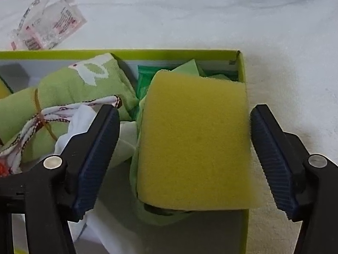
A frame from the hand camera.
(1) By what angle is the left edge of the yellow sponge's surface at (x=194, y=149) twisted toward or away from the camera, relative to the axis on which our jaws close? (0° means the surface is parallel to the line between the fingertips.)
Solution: away by 1°
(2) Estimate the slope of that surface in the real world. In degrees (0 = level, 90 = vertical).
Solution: 14°
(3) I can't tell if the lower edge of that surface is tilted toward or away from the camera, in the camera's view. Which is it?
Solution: toward
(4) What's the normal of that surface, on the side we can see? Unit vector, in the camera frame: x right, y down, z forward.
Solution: x=-0.06, y=-0.29, z=-0.95
